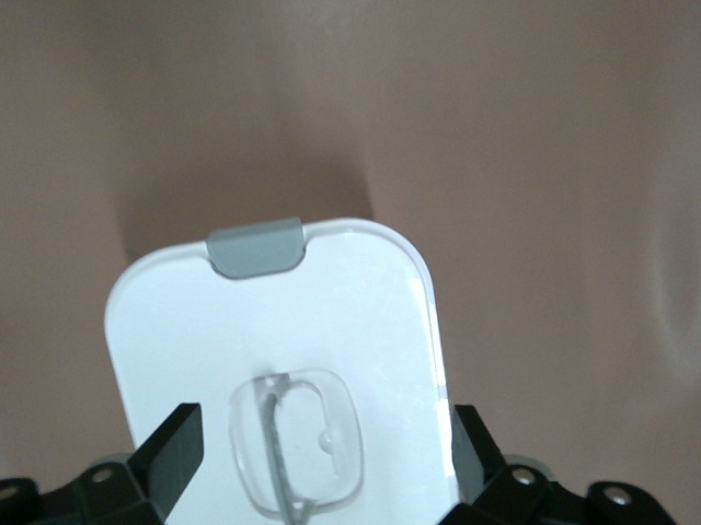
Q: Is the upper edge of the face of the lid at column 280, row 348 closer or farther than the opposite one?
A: Closer
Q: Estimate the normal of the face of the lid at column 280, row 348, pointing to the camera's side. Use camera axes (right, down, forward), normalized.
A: x=0.08, y=0.25, z=-0.97
